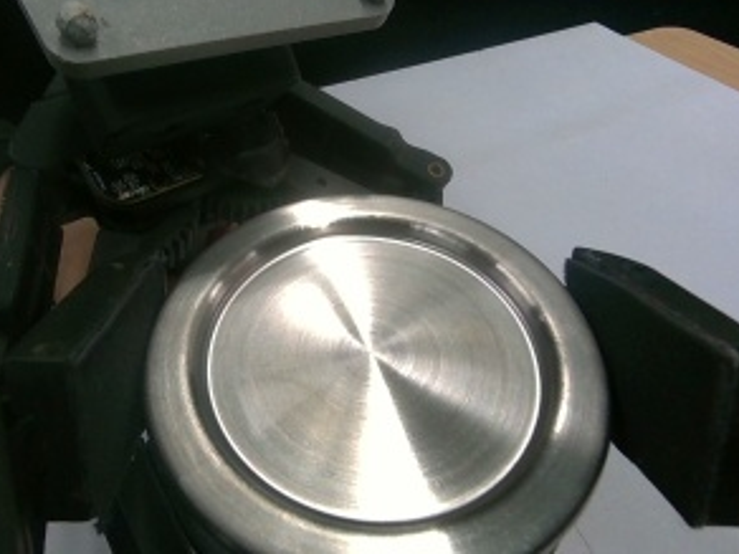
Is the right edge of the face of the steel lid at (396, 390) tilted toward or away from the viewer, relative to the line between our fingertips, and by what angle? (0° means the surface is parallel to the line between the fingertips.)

1° toward.

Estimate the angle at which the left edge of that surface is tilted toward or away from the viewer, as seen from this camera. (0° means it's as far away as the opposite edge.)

7° toward.

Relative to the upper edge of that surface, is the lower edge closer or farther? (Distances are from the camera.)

Closer.

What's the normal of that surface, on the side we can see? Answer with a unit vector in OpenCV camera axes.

(0.07, -0.53, -0.85)

